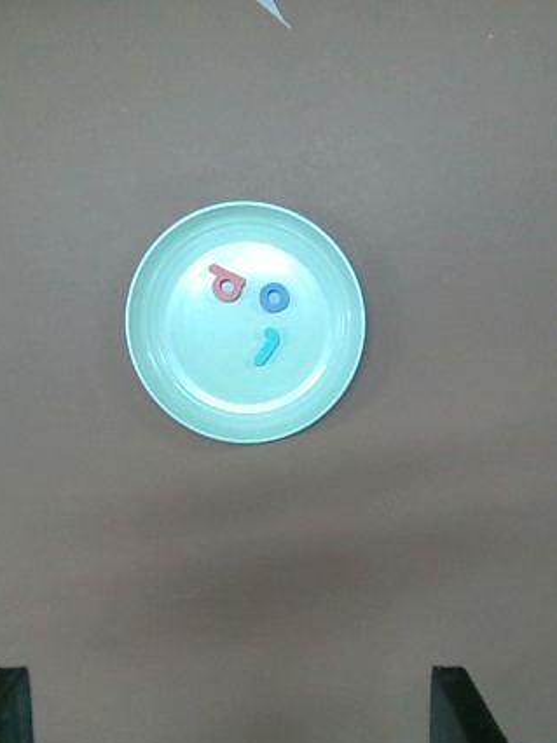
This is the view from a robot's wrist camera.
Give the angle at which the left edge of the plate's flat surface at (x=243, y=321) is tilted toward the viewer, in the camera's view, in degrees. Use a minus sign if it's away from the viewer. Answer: -4
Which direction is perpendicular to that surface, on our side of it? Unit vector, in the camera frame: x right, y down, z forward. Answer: [-0.01, 0.07, -1.00]
